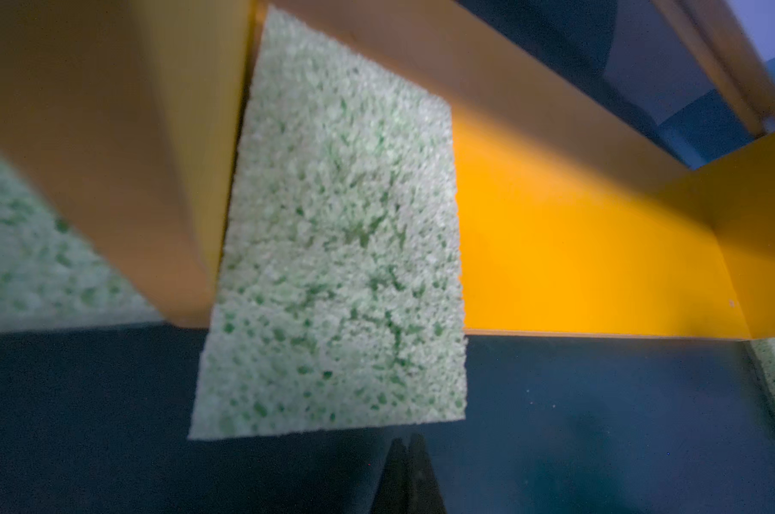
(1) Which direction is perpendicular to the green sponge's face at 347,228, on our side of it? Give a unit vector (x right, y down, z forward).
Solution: [0.38, -0.32, -0.87]
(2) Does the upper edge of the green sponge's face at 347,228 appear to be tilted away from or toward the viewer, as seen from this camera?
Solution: Away.
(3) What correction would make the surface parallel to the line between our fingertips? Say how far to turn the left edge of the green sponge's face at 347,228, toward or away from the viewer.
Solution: Turn it 25° away from the viewer.
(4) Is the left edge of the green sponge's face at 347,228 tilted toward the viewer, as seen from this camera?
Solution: Yes.
